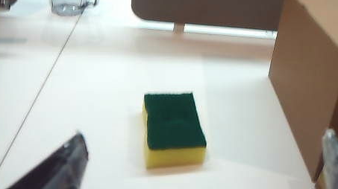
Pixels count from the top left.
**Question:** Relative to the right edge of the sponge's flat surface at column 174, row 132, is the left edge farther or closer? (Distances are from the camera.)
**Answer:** closer

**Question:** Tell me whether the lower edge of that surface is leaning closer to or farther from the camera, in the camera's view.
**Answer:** closer

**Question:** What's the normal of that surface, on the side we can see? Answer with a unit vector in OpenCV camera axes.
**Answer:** (0.11, -0.79, -0.60)

